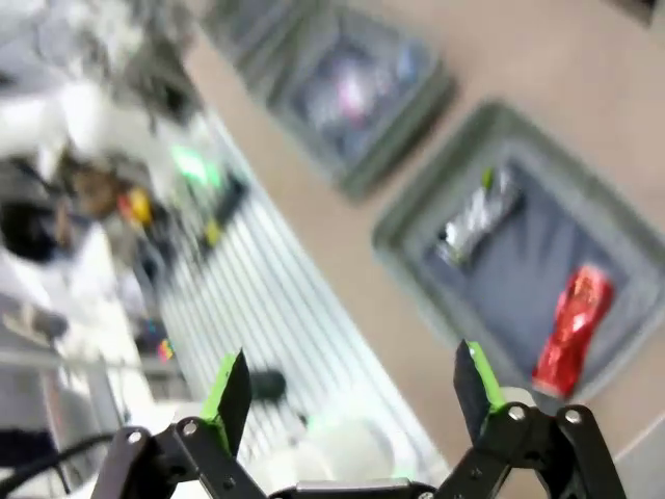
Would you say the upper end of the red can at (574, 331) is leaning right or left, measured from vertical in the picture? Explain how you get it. Ends: upper (597, 267); lower (546, 393)
Result: Right
